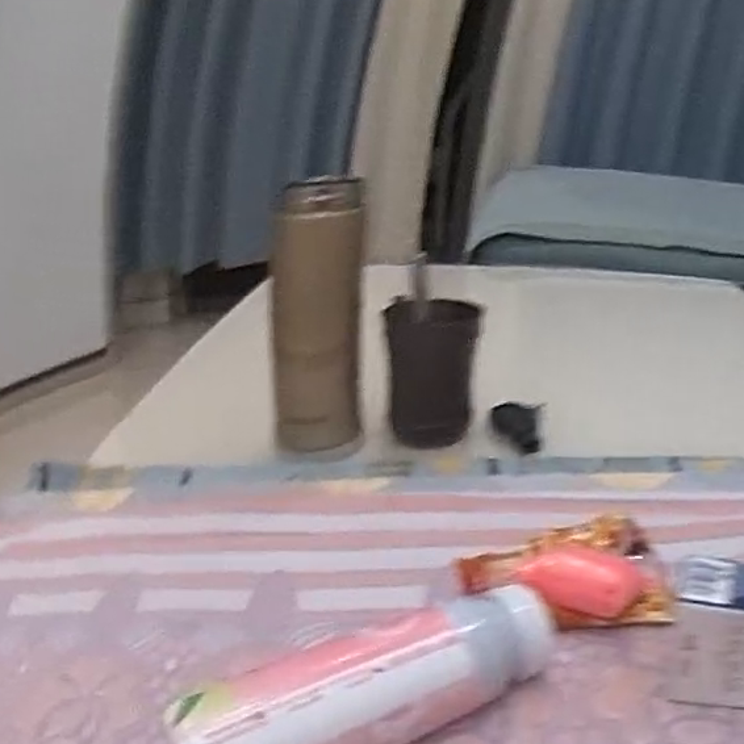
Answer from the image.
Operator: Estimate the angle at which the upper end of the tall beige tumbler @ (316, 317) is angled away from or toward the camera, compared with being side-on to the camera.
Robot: toward by 15°
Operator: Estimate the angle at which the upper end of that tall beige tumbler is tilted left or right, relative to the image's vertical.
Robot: 0°
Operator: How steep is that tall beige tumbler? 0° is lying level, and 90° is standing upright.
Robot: 89°
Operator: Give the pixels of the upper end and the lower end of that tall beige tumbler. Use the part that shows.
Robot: (322, 177) and (322, 457)
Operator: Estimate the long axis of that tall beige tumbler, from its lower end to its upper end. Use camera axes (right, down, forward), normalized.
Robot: [-0.05, -0.94, -0.32]
